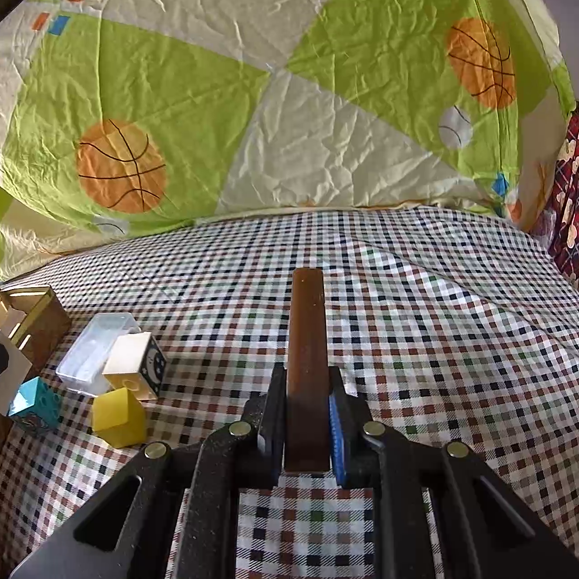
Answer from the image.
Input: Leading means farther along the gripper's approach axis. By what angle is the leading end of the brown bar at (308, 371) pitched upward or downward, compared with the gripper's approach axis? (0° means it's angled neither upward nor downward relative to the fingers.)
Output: upward by 37 deg
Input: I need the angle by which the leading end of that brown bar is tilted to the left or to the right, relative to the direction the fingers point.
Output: 0 deg
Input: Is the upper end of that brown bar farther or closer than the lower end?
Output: farther
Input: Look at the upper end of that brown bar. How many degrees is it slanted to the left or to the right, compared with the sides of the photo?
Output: 0 deg
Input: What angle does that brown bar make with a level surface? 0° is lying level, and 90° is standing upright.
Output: 12 deg
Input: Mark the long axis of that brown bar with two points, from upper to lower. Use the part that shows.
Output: (307, 268) and (308, 472)
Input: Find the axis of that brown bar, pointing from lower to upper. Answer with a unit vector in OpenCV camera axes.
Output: x=0.04, y=-0.75, z=0.66
